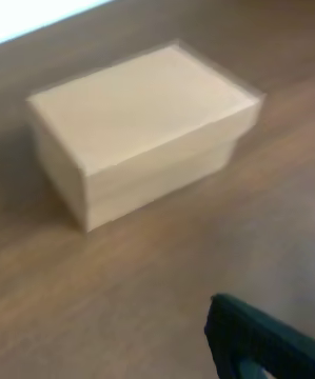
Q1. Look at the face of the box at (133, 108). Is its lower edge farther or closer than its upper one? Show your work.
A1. Normal (right, down, forward): x=0.15, y=-0.62, z=-0.77
Result: closer

